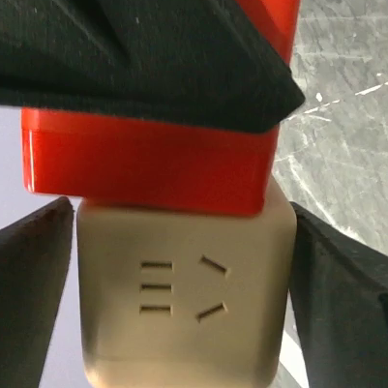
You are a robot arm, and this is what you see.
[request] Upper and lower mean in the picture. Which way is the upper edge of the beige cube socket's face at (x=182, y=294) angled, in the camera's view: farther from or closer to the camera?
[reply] closer to the camera
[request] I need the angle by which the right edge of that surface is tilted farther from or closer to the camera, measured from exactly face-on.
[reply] farther from the camera by 1°
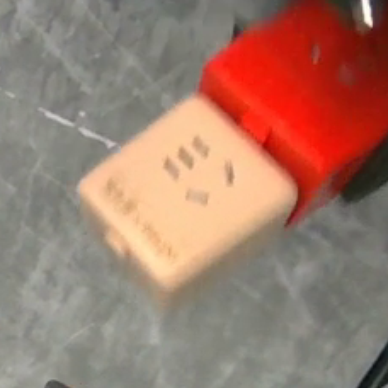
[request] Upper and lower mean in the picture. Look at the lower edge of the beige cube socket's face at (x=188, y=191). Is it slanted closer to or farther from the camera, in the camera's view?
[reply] closer to the camera
